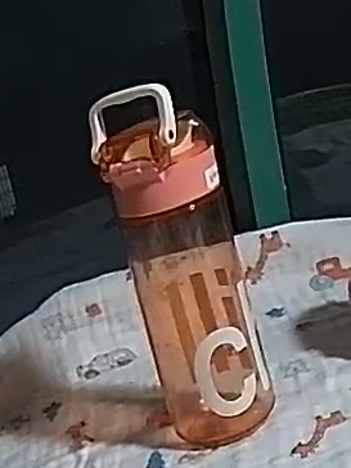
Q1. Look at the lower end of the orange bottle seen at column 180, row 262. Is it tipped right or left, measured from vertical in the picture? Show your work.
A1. Ends: lower column 235, row 440; upper column 137, row 84
Result: right

